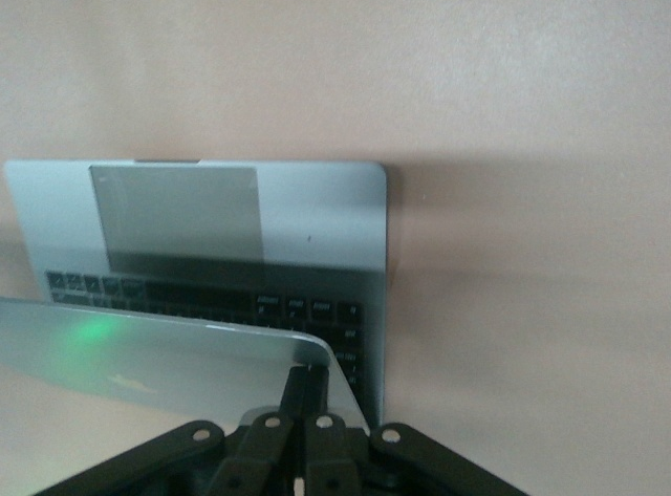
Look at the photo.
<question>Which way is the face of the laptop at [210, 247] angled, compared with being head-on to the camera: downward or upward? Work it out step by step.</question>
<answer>Normal (right, down, forward): (-0.29, 0.30, -0.91)
Result: Down.</answer>
